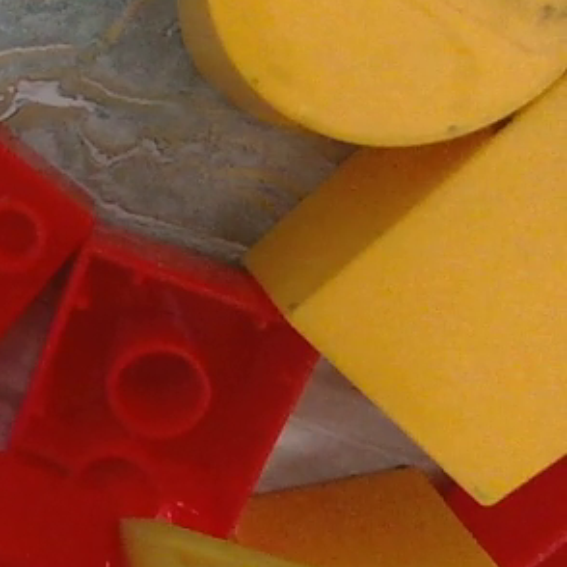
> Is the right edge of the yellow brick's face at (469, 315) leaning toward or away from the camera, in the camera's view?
Away.
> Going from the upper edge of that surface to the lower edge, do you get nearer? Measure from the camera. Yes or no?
No.
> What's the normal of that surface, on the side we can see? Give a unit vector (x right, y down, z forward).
(0.21, 0.25, -0.95)
